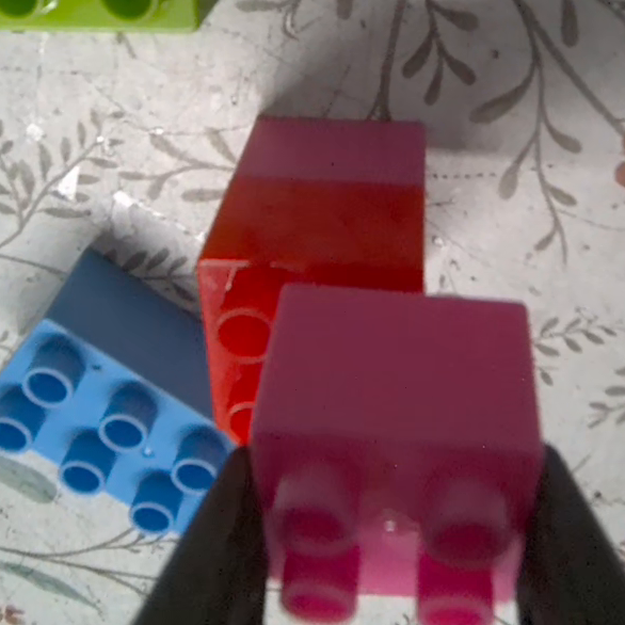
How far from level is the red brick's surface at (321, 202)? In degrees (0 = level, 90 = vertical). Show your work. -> Normal (right, down, forward): (-0.04, -0.69, -0.72)
Up: (-0.14, 0.67, -0.73)
Result: 86°
